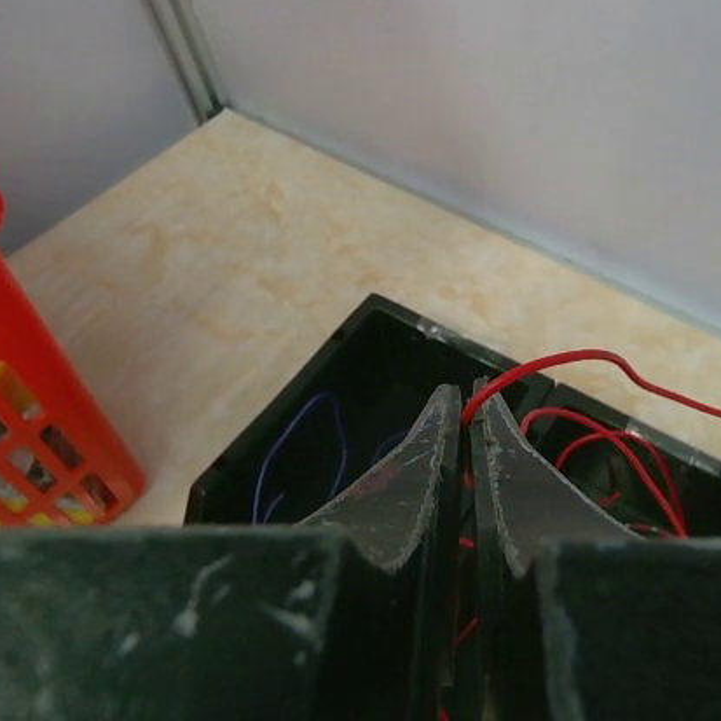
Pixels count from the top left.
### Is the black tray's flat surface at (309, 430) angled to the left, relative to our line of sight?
no

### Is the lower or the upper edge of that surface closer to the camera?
upper

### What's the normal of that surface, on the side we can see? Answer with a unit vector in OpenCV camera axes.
[0.75, 0.40, -0.53]

